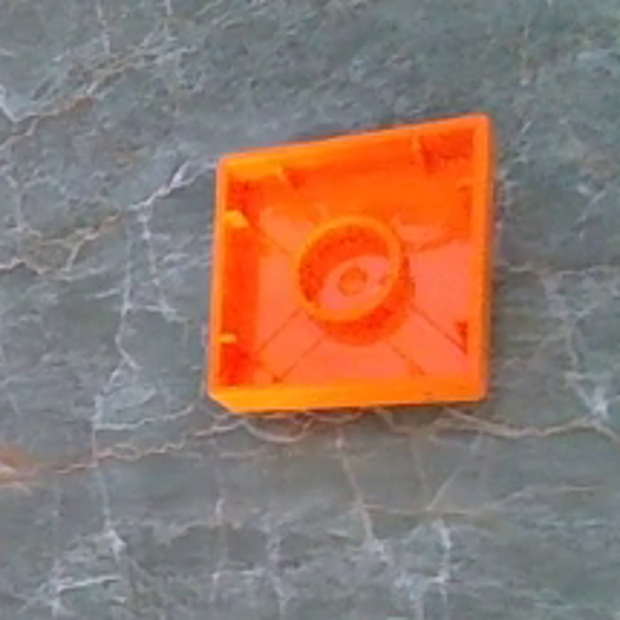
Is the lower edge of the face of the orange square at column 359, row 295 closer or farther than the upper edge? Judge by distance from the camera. Closer
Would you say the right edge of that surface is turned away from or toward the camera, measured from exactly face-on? Toward the camera
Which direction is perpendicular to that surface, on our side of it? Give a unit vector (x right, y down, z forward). x=-0.18, y=-0.26, z=-0.95
